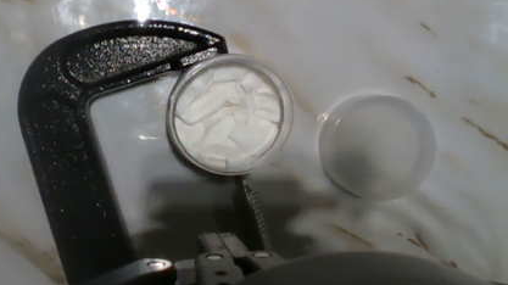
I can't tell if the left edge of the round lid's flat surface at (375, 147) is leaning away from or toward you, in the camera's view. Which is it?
toward me
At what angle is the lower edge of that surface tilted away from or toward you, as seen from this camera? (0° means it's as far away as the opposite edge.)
away from me by 7°
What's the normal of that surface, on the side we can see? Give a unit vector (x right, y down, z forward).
x=0.17, y=0.11, z=-0.98
